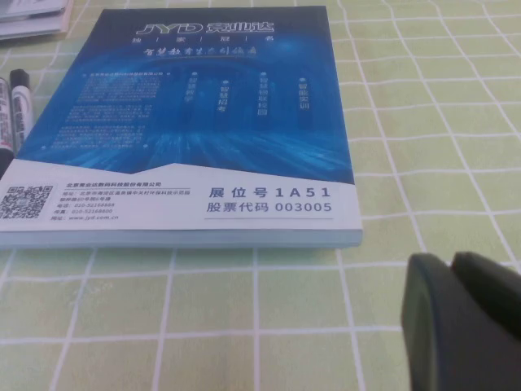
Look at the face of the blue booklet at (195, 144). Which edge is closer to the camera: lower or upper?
lower
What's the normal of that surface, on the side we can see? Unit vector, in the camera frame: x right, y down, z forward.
(-0.04, -0.72, -0.69)
